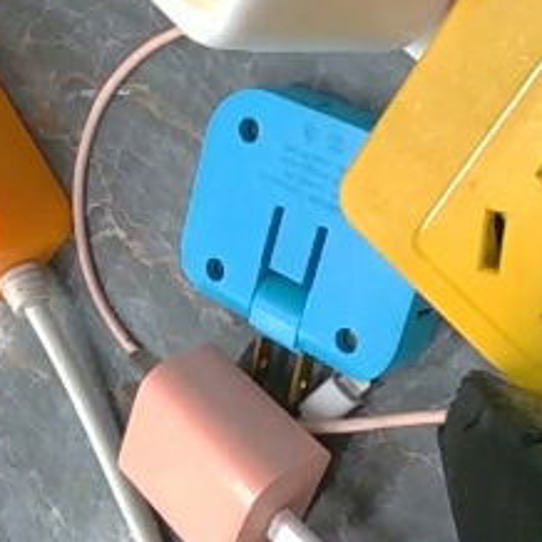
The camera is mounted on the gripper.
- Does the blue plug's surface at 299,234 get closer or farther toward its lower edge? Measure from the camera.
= Farther.
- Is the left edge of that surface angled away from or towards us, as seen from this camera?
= Away from us.
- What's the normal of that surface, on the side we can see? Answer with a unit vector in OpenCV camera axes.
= x=-0.60, y=0.14, z=-0.79
